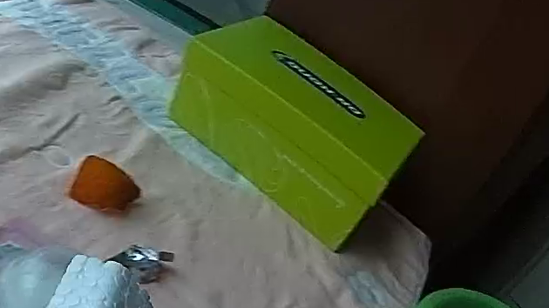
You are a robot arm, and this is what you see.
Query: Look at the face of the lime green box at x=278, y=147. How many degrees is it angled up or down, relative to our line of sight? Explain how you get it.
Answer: Normal (right, down, forward): [-0.47, 0.32, -0.82]
Result: 21 degrees down
